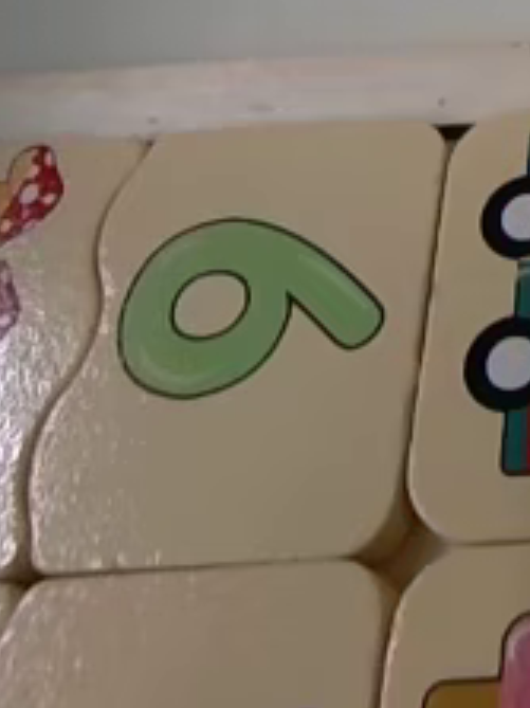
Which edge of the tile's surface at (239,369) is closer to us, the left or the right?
Right
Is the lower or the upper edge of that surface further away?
Upper
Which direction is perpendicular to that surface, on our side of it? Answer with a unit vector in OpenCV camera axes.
[-0.41, -0.36, -0.84]
